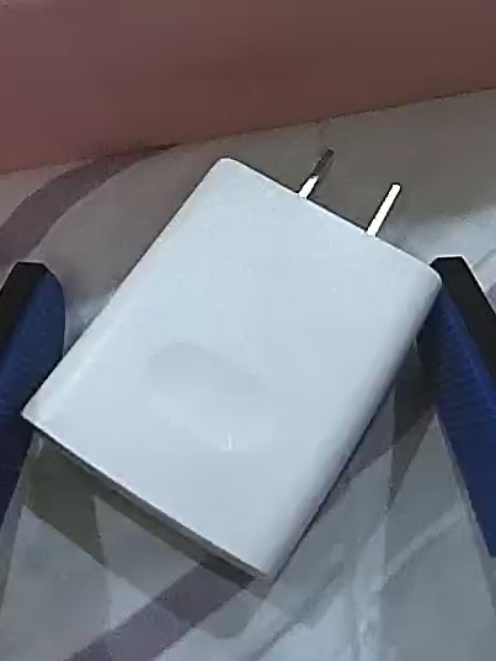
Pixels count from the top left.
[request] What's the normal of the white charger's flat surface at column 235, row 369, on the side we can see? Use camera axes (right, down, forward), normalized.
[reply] (0.11, -0.26, -0.96)
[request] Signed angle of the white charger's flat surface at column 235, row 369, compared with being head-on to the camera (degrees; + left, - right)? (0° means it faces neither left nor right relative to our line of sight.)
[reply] -5
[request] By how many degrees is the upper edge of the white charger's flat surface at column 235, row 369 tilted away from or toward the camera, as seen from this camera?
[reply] Away by 12 degrees.
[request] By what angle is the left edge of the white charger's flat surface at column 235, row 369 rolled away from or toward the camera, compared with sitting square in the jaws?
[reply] Toward by 4 degrees.
